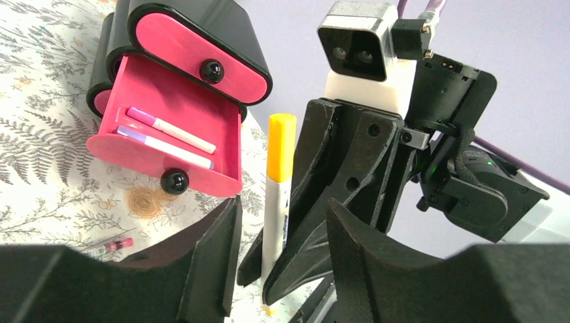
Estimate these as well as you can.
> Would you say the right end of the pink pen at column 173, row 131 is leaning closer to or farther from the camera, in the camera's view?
farther
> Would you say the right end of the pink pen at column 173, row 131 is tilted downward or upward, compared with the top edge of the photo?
down
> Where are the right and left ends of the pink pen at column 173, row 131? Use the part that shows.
column 215, row 150 and column 127, row 110
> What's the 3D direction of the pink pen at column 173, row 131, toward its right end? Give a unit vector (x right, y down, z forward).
(0.70, 0.37, 0.61)
